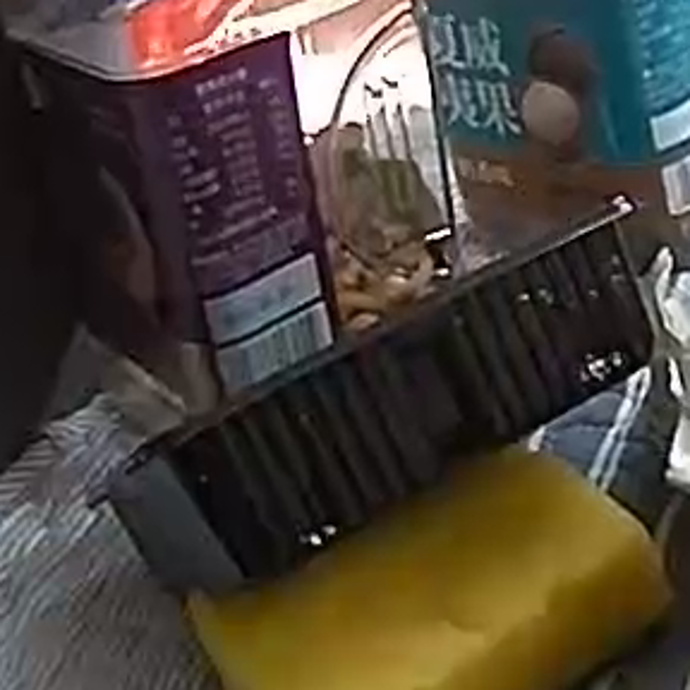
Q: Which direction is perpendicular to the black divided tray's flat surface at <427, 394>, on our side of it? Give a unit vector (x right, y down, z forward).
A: (0.38, 0.05, -0.92)
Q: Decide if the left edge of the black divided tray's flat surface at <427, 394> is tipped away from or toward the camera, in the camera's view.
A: toward the camera
